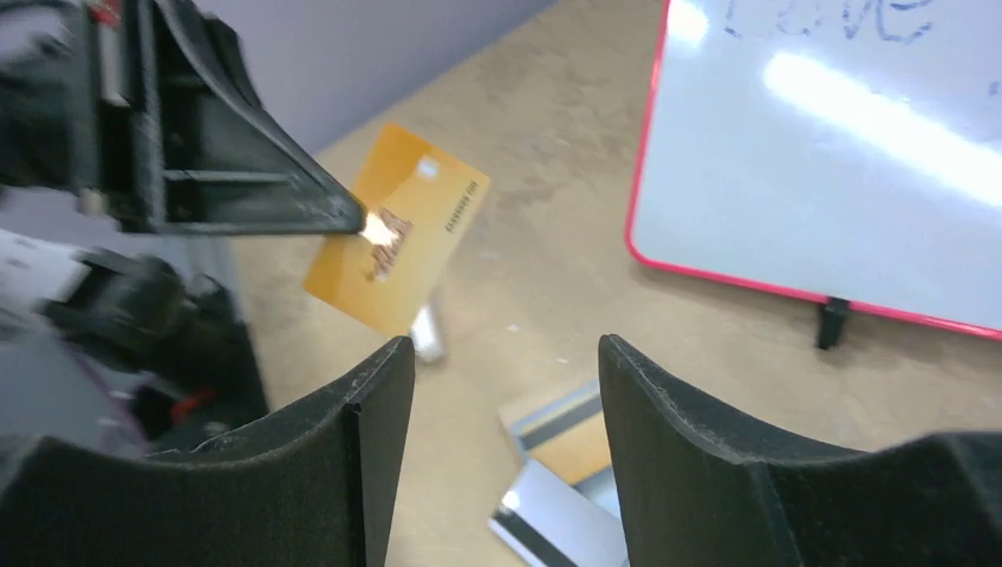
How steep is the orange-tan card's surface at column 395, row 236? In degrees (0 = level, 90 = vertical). 40°
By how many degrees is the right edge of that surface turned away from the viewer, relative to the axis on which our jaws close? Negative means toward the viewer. 0
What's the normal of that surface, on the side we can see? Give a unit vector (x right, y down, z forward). [-0.01, 0.03, -1.00]
